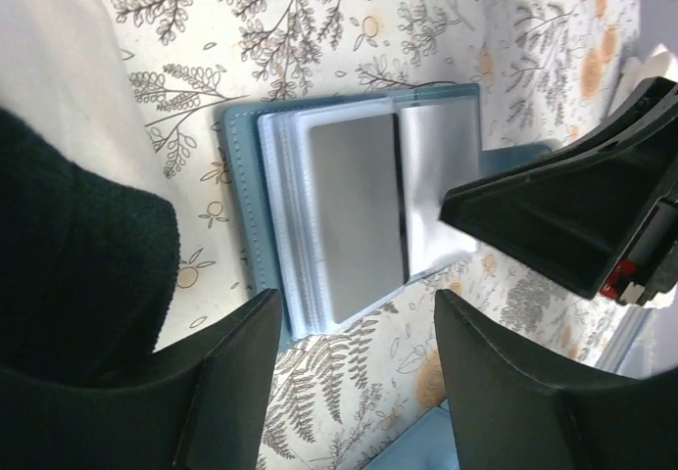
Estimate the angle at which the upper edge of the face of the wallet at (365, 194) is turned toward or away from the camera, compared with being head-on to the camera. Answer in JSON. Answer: {"direction": "toward", "degrees": 7}
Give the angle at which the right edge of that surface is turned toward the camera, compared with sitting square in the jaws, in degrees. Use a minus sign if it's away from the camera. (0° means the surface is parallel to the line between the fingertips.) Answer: -45
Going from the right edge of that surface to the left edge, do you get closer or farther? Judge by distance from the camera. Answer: Closer
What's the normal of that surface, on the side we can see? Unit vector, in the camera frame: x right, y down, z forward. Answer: (0.66, 0.15, -0.74)
